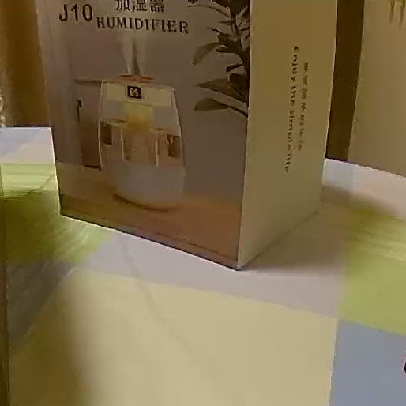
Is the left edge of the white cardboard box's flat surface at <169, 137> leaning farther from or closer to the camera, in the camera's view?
Farther
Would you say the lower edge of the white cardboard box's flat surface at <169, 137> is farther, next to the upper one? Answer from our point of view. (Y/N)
Y
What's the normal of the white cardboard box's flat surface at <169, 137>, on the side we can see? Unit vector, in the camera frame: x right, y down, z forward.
[-0.50, 0.31, -0.81]
